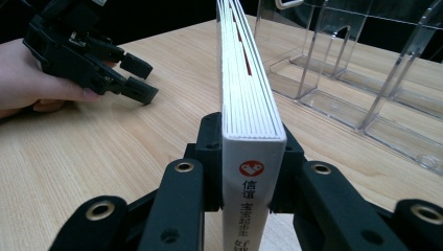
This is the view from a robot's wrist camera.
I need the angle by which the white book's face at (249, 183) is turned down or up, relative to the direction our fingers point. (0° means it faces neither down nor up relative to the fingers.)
down by 16 degrees
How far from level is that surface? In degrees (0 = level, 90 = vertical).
84 degrees
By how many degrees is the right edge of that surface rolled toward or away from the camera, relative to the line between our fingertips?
0 degrees
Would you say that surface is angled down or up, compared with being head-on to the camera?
down
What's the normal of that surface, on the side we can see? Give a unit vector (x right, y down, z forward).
(0.00, 0.56, -0.83)
